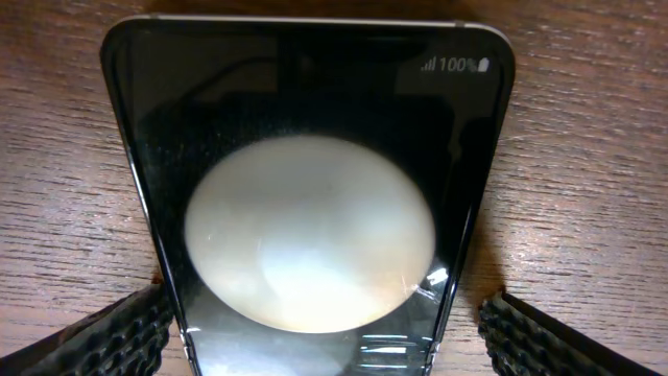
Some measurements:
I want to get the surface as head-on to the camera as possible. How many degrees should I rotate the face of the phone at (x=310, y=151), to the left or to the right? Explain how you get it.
Normal (right, down, forward): x=-0.02, y=0.37, z=-0.93
Result: Turn it to the right by 5°.
